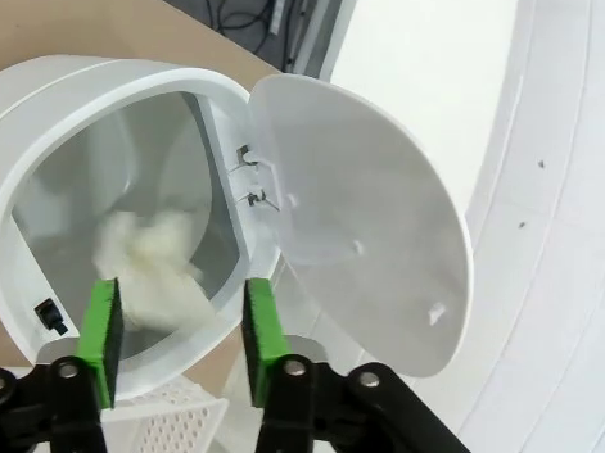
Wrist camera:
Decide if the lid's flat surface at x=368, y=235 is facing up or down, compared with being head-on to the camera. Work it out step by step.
Normal (right, down, forward): [-0.80, 0.43, -0.41]
Result: Down
